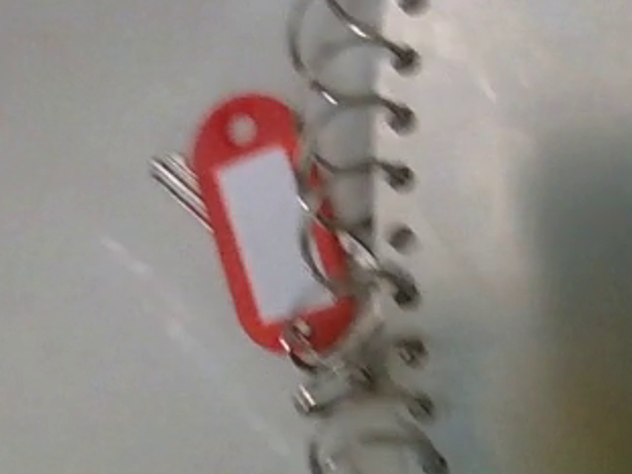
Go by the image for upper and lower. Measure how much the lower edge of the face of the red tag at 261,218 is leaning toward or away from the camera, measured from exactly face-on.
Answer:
1° away from the camera.
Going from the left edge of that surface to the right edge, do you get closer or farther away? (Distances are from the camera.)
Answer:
Closer.
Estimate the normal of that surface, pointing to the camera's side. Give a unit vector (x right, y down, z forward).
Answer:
[-0.27, 0.03, -0.96]
